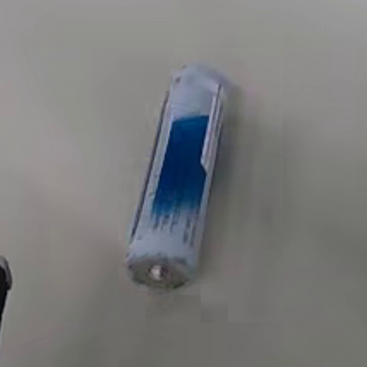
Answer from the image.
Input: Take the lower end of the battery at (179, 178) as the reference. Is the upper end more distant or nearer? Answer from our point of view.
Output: more distant
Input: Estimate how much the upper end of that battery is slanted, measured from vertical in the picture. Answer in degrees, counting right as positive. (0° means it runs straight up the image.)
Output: 11
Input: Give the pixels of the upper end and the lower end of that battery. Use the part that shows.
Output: (201, 65) and (157, 288)
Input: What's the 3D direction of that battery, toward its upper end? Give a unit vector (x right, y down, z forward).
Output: x=0.15, y=-0.80, z=0.59
